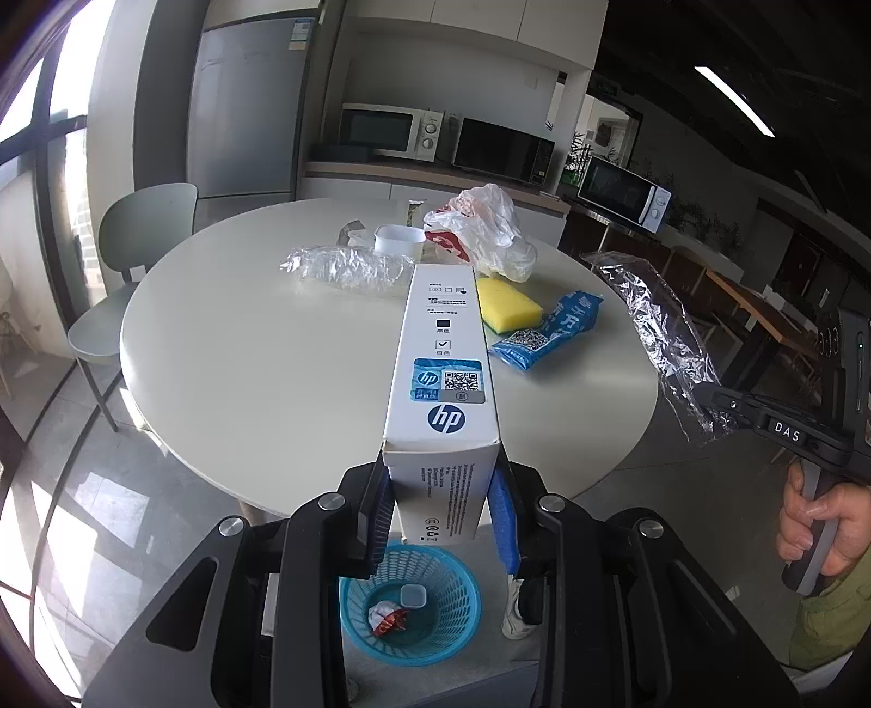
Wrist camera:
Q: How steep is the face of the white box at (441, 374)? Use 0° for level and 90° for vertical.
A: 9 degrees.
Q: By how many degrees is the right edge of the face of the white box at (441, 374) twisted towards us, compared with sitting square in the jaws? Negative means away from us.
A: -1
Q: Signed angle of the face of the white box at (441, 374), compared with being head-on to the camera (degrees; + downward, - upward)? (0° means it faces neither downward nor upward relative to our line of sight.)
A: -47
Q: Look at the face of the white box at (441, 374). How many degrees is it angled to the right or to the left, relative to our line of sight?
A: 2 degrees to the right.
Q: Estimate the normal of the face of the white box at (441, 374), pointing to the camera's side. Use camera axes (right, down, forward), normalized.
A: x=0.01, y=-0.78, z=-0.63
